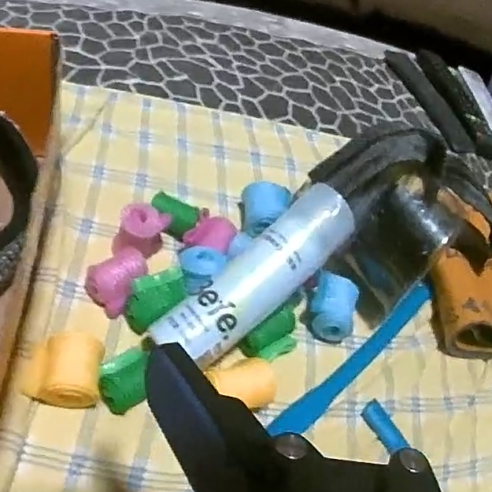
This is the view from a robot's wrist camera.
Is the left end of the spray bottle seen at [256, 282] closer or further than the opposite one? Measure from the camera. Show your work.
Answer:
Ends: left [162, 363]; right [342, 194]
Axis, right to left (right, down, forward): x=-0.72, y=0.62, z=-0.30
Result: Closer.
